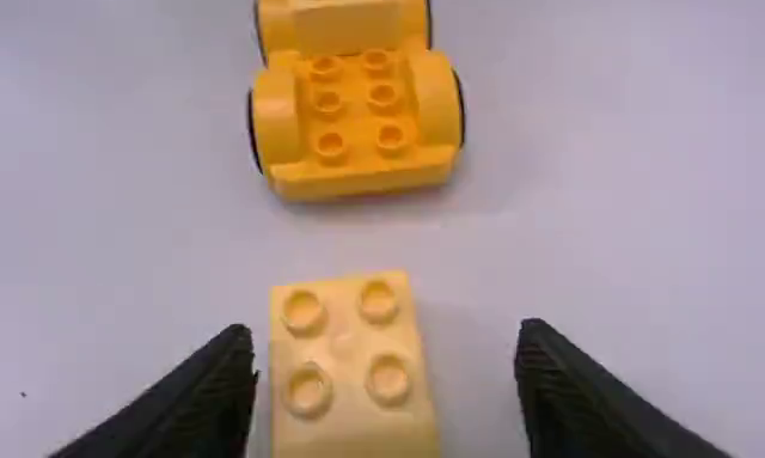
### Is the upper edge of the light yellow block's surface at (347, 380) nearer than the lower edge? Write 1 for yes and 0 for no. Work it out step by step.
Normal (right, down, forward): (0.02, -0.50, -0.87)
Result: 0

